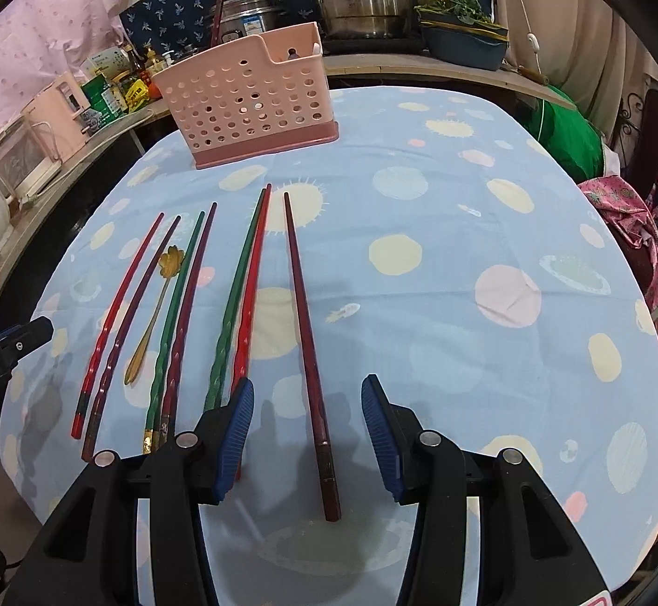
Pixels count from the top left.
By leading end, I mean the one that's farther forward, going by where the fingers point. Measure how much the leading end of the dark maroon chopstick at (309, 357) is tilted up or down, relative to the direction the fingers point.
42° up

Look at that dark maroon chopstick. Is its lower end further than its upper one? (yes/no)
no

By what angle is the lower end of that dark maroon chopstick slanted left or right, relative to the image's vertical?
8° right

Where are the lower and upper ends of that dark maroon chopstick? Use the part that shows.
(333, 521) and (285, 192)

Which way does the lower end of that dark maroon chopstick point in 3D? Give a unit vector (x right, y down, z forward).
(0.17, 0.82, -0.55)

